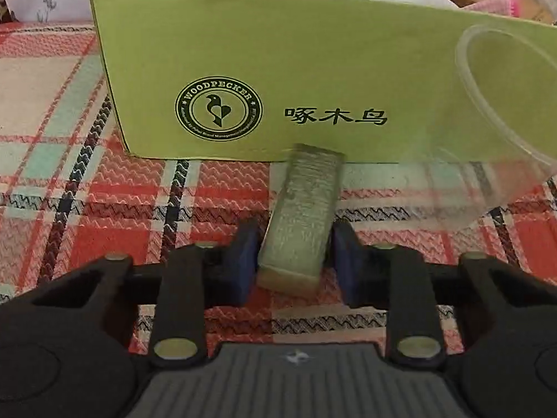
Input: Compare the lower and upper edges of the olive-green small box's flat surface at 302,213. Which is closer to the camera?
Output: Lower.
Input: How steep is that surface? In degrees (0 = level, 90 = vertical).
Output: 4°.
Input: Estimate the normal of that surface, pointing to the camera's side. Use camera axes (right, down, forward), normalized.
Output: [0.15, -0.56, -0.82]
